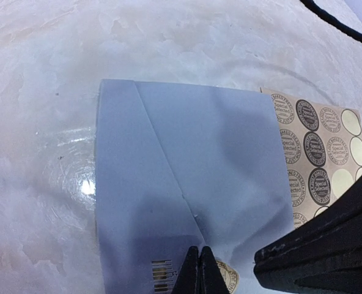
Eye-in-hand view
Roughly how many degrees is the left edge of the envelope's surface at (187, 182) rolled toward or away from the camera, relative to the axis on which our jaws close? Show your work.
Normal (right, down, forward): (0.24, -0.31, -0.92)
Line between the fingertips: (1.00, -0.02, -0.08)
Result: Toward the camera by 18 degrees

